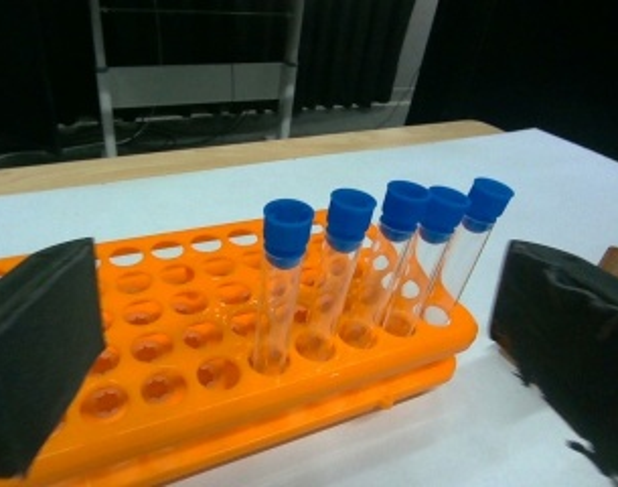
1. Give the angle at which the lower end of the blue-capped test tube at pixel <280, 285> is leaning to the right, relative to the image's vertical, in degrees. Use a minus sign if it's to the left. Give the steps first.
Ends: lower <268, 374>; upper <292, 199>
Result: -8
